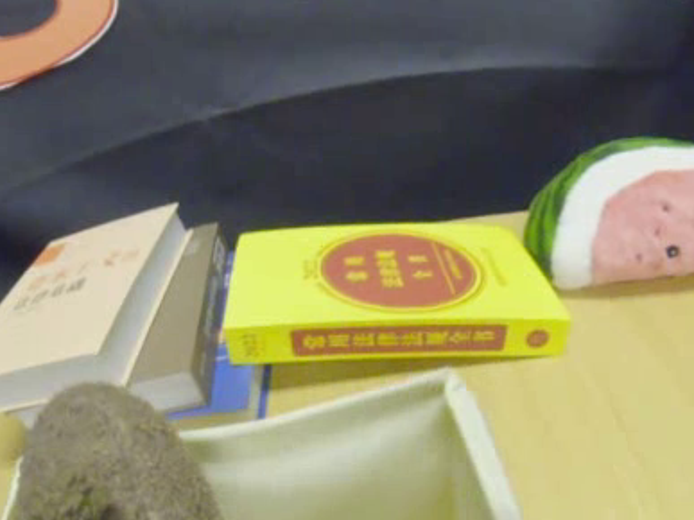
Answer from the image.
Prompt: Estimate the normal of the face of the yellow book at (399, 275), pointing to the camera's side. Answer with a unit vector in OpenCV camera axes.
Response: (-0.01, -0.86, -0.51)

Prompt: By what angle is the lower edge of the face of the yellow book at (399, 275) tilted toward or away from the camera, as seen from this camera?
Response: 58° toward the camera

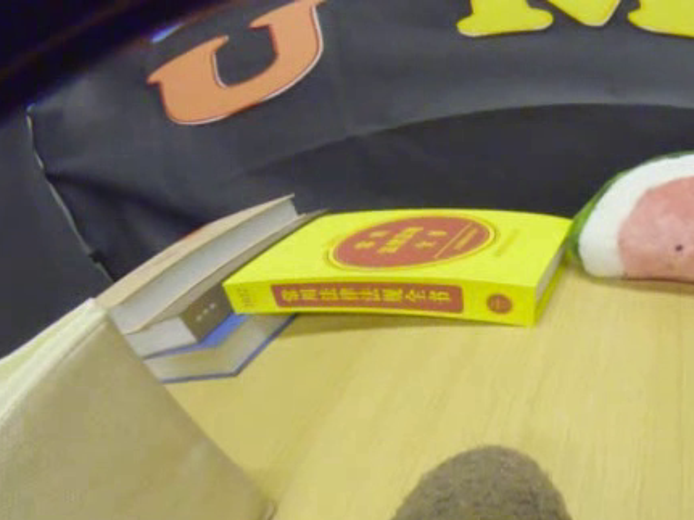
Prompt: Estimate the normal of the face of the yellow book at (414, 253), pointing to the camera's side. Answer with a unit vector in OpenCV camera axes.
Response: (-0.21, -0.88, -0.42)

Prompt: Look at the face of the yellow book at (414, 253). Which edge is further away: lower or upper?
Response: the upper edge

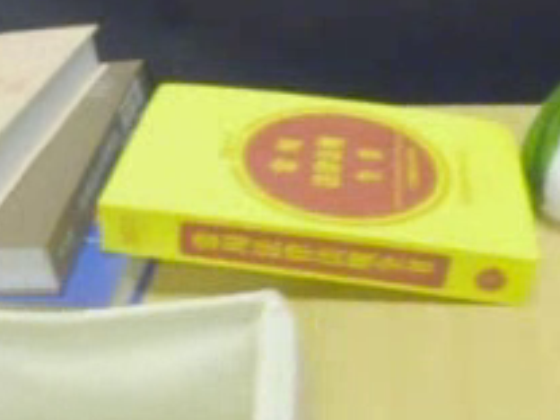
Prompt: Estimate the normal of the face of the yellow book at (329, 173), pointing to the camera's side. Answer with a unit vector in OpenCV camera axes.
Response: (0.08, -0.78, -0.62)

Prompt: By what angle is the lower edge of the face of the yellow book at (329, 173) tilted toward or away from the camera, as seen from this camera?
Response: 54° toward the camera

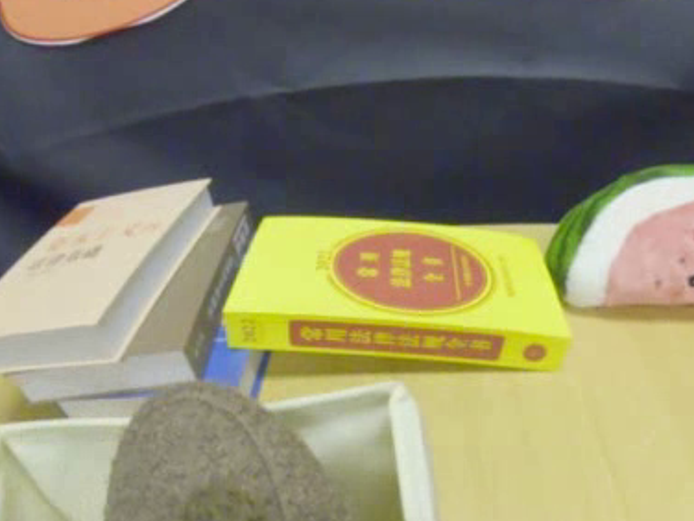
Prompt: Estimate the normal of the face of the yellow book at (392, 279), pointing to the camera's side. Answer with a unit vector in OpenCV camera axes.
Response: (0.06, -0.84, -0.55)

